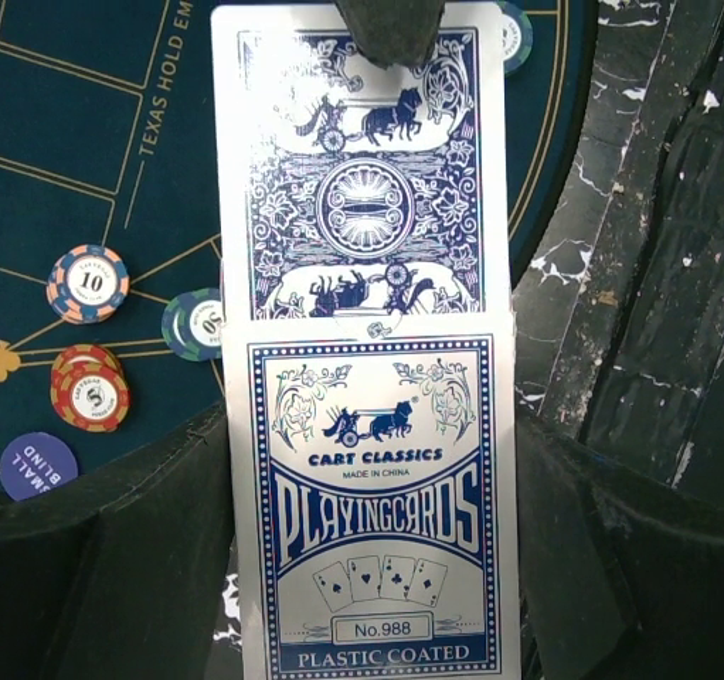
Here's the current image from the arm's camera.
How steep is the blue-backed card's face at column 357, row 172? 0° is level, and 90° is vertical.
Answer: 4 deg
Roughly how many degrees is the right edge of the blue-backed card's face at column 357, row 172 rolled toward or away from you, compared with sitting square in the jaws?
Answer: away by 2 deg
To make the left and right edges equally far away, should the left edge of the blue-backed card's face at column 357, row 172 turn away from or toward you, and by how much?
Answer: 0 deg
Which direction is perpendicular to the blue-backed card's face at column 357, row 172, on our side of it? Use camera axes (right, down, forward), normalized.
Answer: (0.00, 0.03, -1.00)
